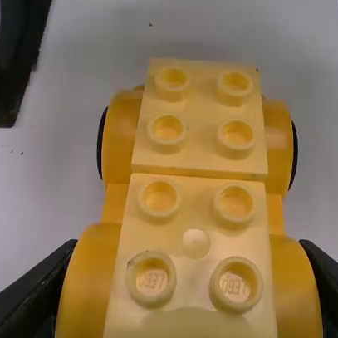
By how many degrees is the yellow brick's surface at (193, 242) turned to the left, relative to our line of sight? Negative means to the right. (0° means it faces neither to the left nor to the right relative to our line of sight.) -4
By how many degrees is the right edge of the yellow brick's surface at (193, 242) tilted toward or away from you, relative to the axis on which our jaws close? Away by 2°.
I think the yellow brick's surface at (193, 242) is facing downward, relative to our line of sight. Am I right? No.
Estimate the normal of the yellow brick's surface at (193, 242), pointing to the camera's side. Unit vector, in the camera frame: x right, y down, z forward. x=-0.01, y=-0.47, z=-0.88
